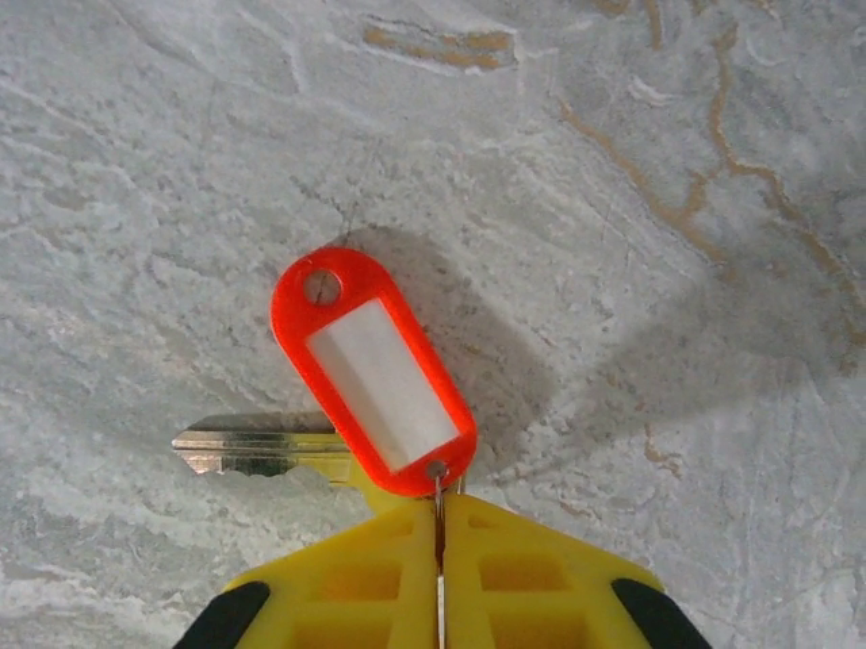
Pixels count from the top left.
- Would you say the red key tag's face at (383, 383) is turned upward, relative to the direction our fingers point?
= yes
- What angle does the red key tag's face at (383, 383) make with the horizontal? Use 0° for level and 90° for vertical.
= 6°
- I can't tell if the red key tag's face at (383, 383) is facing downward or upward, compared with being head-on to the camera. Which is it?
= down
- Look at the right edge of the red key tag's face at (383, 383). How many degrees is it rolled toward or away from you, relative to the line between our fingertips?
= 11° away
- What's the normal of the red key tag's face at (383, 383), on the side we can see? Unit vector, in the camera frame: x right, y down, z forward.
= x=0.18, y=0.18, z=-0.97
